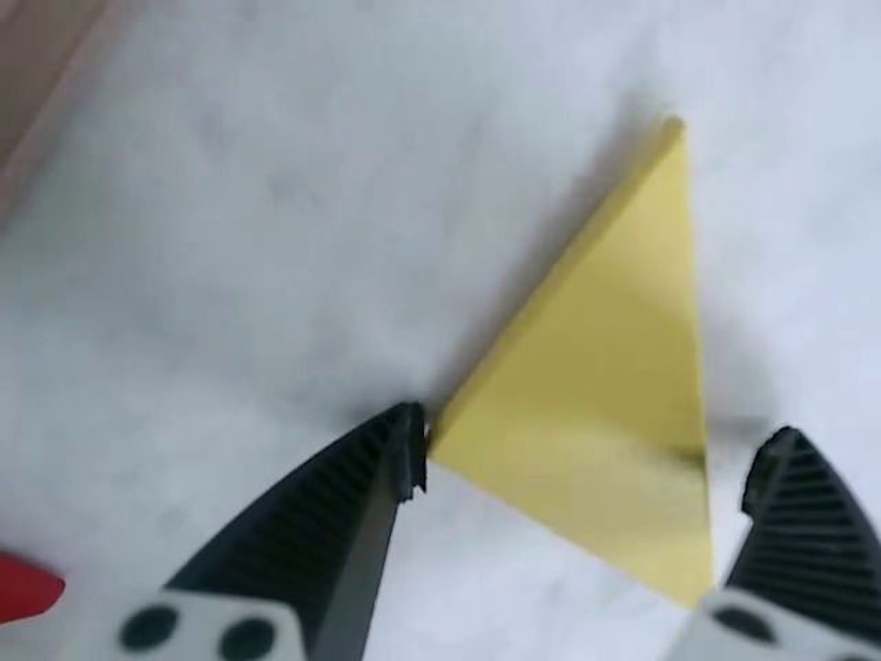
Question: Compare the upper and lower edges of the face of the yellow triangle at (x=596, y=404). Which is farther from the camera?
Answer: Lower

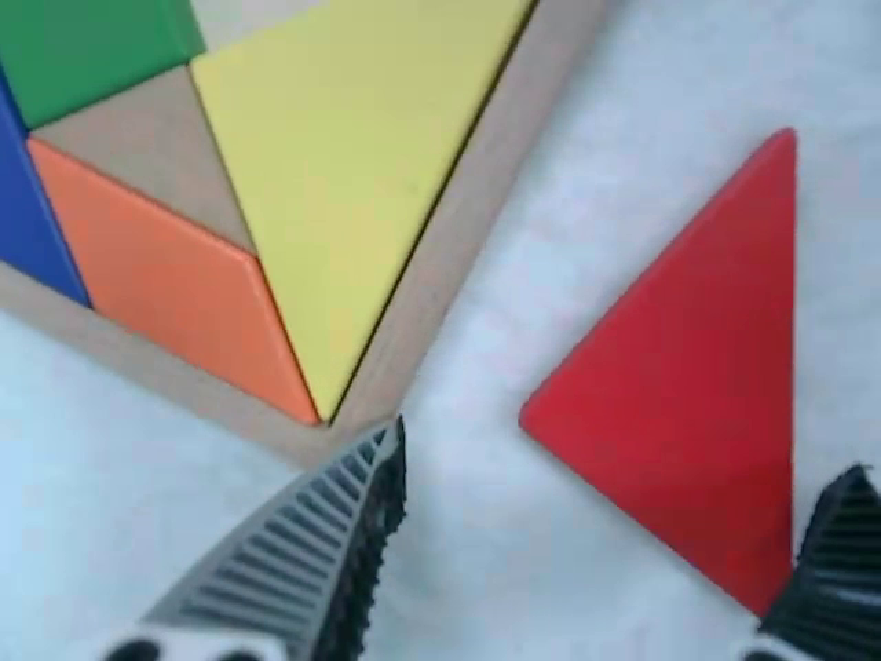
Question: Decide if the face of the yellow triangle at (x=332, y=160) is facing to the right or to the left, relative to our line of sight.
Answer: Left

